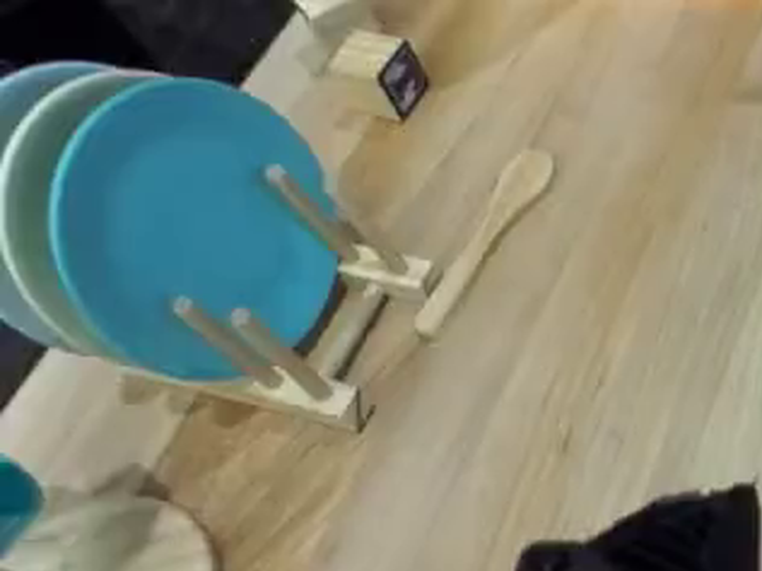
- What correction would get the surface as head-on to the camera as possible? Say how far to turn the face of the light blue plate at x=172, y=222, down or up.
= turn it 4° up
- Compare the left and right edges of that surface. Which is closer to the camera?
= left
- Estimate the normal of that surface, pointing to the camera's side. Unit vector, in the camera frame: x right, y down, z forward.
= (0.70, 0.10, -0.70)
